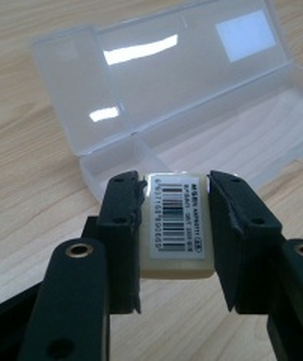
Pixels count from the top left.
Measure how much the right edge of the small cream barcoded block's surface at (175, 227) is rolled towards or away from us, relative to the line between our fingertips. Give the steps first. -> Normal (right, down, forward): (0.01, -0.53, -0.85)
Line between the fingertips: (1.00, 0.01, 0.03)
Result: towards by 1°
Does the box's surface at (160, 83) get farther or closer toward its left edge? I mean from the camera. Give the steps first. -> Normal (right, down, forward): (0.49, -0.02, -0.87)
Result: closer
